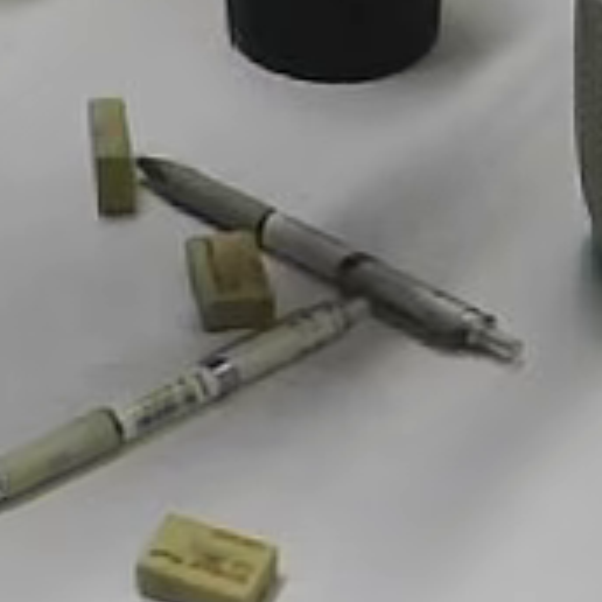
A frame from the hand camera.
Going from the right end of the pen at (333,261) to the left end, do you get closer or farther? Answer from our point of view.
farther
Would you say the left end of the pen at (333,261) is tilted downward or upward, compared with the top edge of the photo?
upward
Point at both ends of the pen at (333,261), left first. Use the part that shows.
(138,160) and (520,356)
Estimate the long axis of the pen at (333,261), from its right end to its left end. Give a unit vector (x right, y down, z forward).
(-0.78, -0.39, 0.50)
